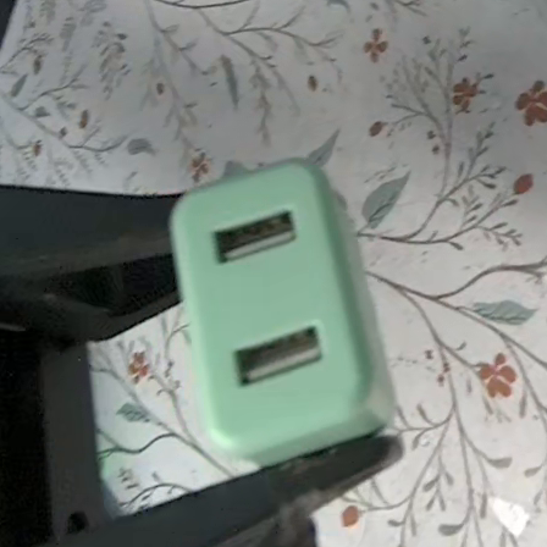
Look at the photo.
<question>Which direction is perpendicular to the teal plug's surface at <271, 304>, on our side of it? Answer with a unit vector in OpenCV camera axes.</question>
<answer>(-0.21, -0.20, -0.96)</answer>
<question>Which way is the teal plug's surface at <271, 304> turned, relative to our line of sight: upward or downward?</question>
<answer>Upward.</answer>
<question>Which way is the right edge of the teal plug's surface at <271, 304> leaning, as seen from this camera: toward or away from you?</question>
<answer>Toward me.</answer>
